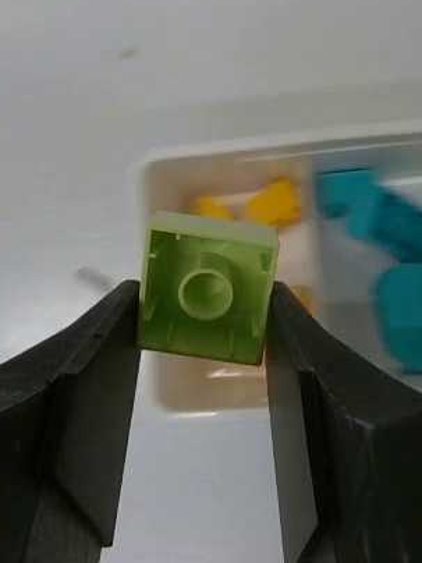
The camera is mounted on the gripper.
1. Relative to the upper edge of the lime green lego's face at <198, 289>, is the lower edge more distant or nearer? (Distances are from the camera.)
more distant
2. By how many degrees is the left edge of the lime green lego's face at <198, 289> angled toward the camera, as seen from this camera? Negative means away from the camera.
-5
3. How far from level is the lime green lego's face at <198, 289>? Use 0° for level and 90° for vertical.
15°
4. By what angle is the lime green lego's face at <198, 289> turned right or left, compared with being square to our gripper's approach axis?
left by 2°
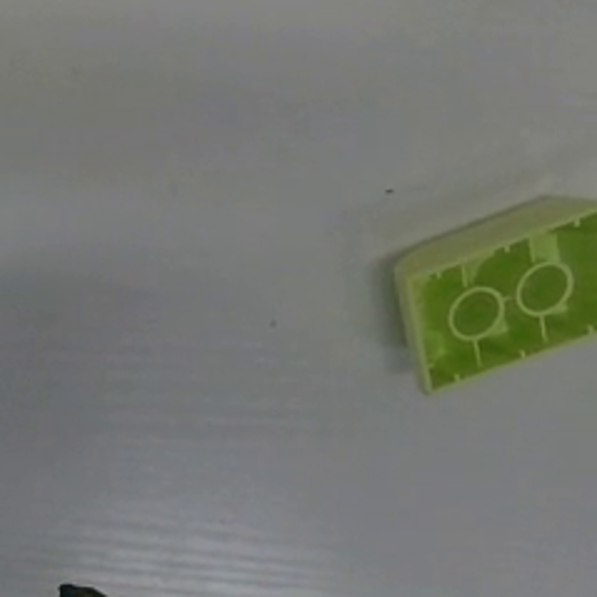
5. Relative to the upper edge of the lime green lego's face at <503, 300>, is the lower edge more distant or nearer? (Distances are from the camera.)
more distant
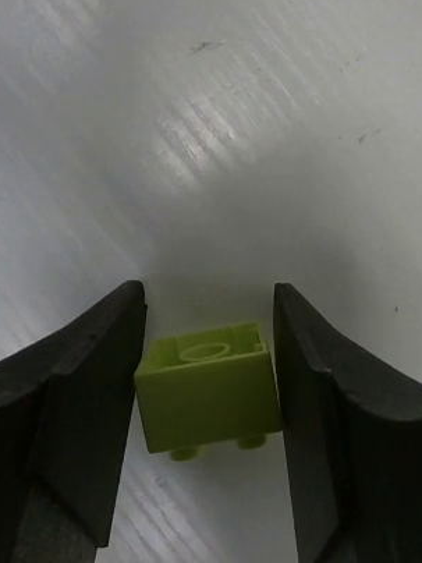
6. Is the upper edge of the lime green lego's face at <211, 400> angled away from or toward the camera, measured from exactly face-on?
toward
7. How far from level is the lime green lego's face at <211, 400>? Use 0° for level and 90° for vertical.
4°
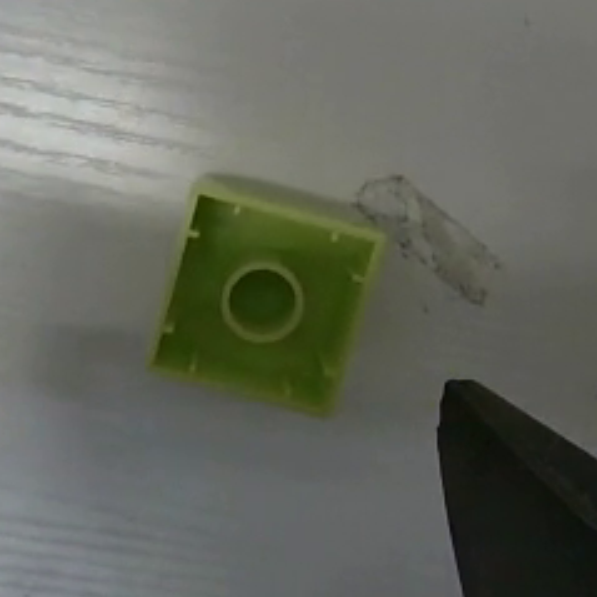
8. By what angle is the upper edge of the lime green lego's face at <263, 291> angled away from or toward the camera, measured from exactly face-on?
0°
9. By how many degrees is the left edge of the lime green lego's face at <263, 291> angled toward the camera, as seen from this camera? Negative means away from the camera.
-2
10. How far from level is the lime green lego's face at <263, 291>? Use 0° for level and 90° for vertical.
11°
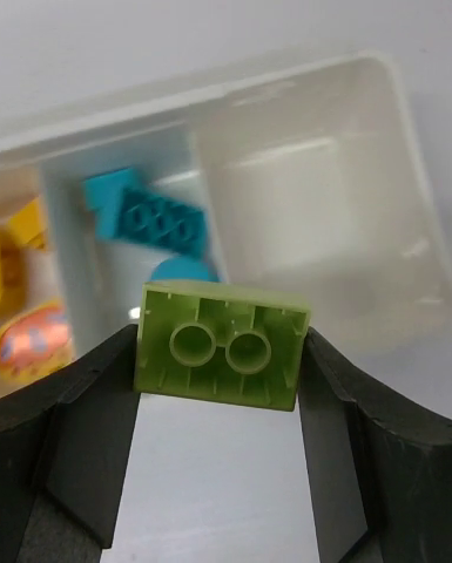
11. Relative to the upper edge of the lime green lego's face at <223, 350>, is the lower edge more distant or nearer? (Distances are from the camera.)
more distant
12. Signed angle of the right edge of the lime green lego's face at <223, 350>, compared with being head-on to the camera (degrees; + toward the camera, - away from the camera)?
-1
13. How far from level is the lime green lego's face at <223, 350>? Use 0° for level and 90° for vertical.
15°
